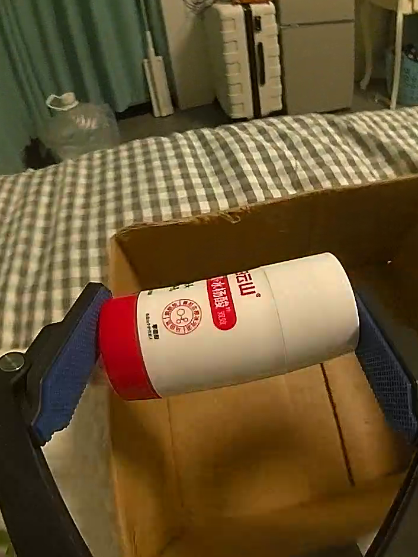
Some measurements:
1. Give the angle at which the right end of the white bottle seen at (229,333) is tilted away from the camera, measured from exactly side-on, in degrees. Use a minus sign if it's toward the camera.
2
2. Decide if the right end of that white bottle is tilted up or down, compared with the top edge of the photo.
Up.
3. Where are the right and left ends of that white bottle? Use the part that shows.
(356,296) and (100,358)
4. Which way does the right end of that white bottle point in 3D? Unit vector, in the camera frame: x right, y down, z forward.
[0.97, -0.23, 0.02]
